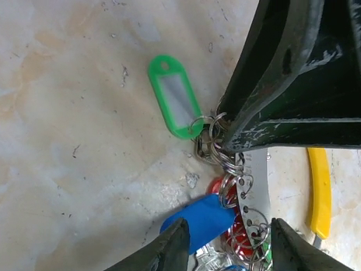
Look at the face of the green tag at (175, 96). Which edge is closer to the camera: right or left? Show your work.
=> Normal (right, down, forward): (0.37, -0.28, -0.88)
Result: left
